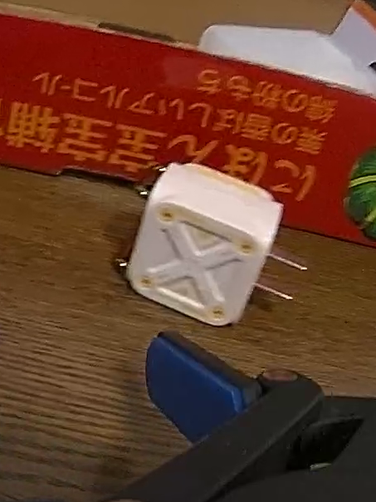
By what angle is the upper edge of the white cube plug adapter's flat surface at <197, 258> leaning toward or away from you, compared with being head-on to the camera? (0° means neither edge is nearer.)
30° toward.

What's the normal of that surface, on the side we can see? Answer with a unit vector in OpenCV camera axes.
(-0.24, 0.48, -0.84)

